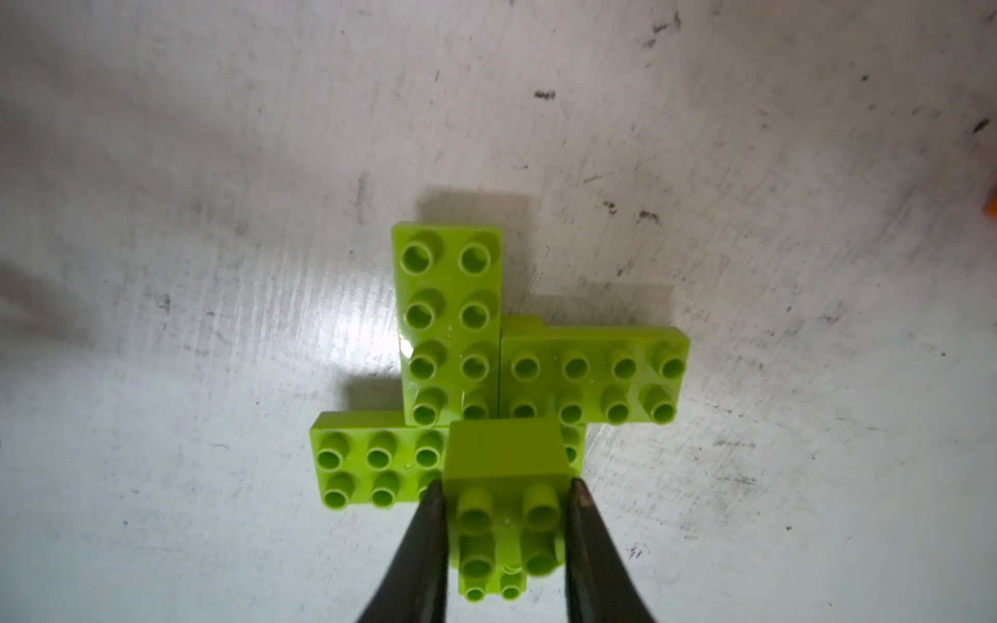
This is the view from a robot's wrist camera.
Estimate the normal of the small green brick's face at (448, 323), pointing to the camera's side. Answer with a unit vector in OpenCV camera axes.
x=0.07, y=0.30, z=-0.95
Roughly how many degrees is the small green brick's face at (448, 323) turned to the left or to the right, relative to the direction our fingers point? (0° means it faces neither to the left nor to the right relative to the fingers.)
to the right by 6 deg
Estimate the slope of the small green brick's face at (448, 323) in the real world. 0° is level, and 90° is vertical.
2 deg
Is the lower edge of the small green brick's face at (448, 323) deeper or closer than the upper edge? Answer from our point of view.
deeper
